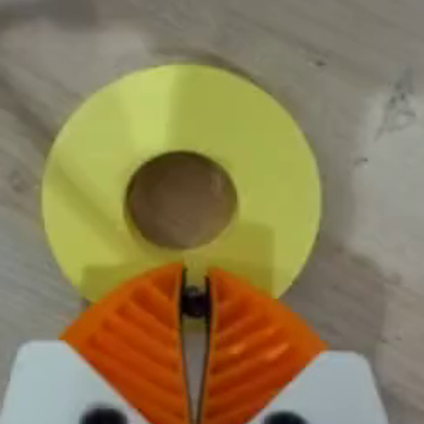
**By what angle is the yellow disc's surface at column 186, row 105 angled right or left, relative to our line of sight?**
0°

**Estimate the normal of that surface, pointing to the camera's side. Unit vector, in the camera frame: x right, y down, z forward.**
[0.03, 0.23, -0.97]

